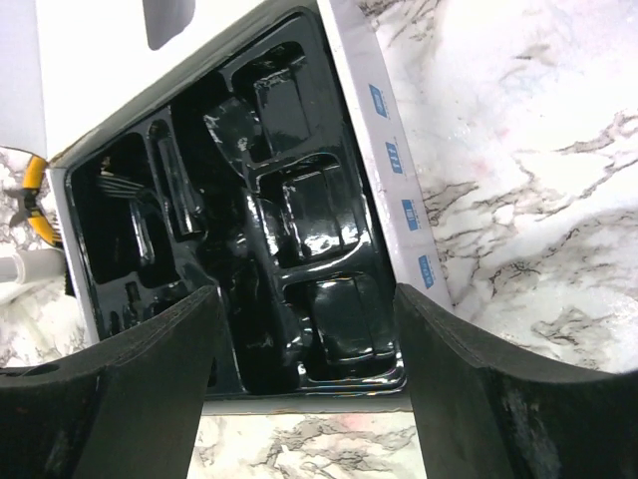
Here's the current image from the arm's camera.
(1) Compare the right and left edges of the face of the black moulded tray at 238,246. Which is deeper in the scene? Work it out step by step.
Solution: Normal (right, down, forward): x=-0.46, y=0.06, z=-0.89
Result: The left edge
